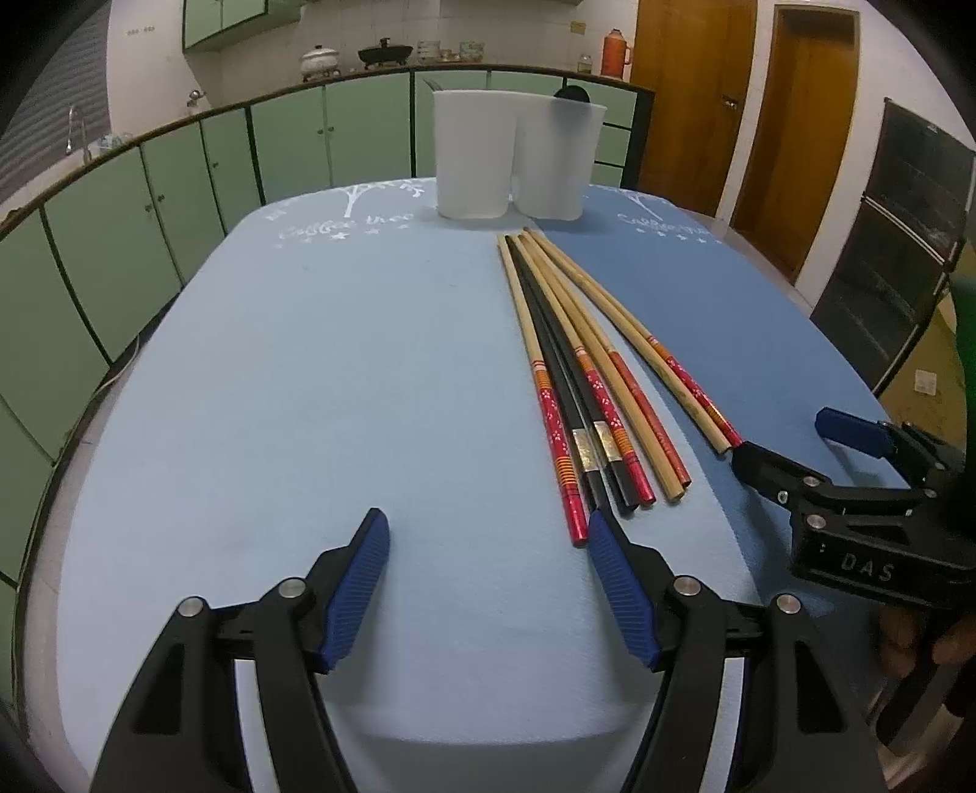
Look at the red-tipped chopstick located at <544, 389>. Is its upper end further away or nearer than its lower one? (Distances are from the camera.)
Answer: further away
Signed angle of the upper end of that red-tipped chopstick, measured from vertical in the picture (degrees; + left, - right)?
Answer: 15
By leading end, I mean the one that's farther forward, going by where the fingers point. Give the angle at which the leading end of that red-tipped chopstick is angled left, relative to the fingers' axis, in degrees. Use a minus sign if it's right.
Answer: 6
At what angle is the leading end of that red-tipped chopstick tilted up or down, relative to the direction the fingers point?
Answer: 35° up
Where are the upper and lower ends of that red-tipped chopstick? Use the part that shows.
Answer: <499, 235> and <581, 545>
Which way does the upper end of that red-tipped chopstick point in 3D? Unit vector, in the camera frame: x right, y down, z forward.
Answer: [-0.09, -0.74, 0.67]
